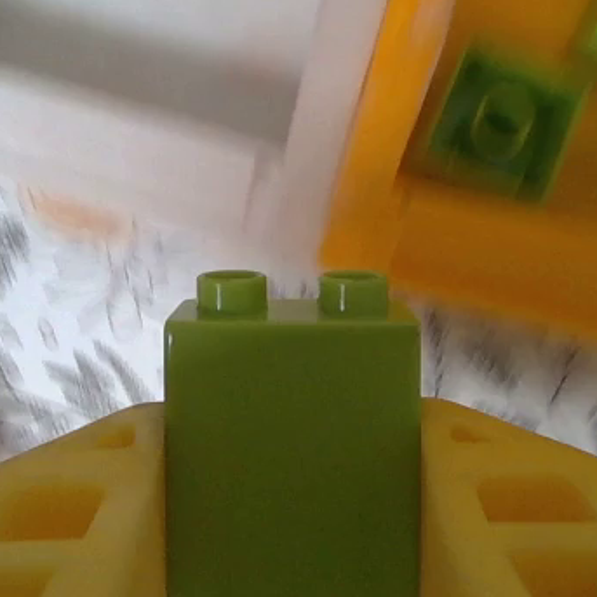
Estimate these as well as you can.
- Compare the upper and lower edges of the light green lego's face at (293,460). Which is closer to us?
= Upper.
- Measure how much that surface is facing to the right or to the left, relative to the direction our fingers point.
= Left by 1°.
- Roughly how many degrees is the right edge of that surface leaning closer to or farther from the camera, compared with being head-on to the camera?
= 0°.
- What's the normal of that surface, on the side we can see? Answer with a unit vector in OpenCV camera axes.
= [0.02, 0.07, -1.00]
